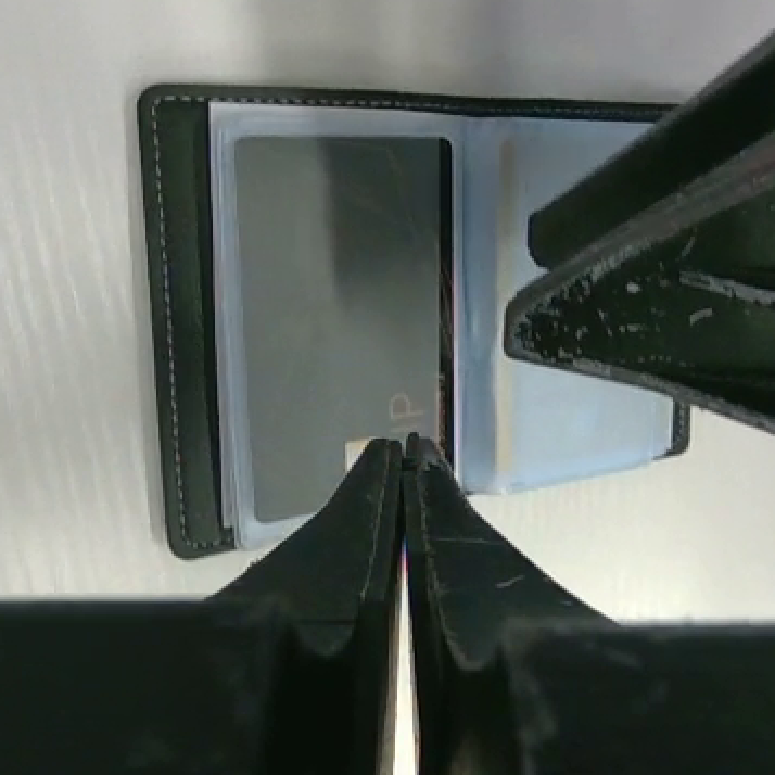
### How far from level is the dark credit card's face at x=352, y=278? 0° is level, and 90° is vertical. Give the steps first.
Normal (right, down, forward): (0.41, 0.21, -0.89)
Up: (0.45, 0.20, -0.87)
Result: 2 degrees

